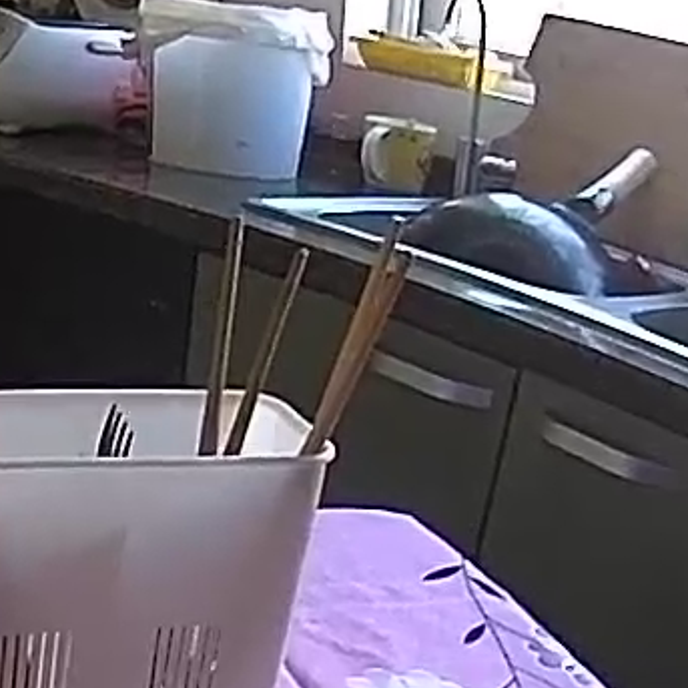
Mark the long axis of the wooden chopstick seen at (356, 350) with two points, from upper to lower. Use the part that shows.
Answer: (401, 246) and (311, 453)
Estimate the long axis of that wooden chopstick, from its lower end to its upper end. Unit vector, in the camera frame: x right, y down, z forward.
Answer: x=0.40, y=-0.89, z=-0.21
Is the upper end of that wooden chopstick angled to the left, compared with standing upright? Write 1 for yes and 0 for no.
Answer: 0
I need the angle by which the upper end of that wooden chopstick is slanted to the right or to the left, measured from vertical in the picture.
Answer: right by 23 degrees
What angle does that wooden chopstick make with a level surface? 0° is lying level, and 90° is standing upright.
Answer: 76 degrees
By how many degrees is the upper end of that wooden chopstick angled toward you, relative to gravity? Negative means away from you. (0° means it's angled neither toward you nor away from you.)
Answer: -3
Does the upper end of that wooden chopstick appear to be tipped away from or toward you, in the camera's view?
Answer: toward
